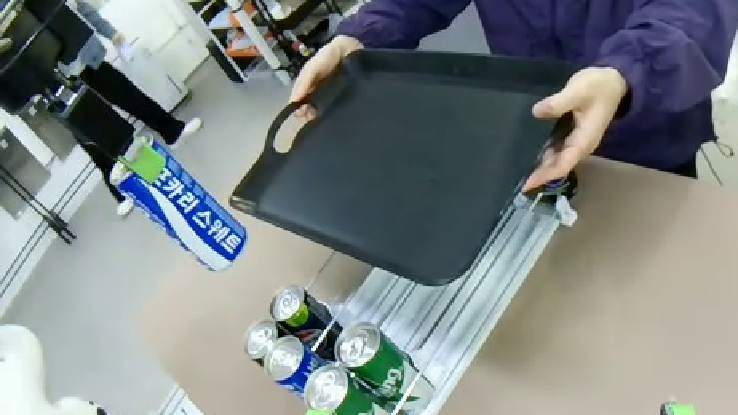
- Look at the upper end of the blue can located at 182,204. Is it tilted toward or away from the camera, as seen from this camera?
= toward the camera
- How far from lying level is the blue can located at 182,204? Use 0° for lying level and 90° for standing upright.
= 86 degrees
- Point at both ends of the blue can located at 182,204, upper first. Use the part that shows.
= 129,149 and 236,257
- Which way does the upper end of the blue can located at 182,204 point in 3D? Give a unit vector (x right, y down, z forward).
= (-0.43, -0.60, -0.67)
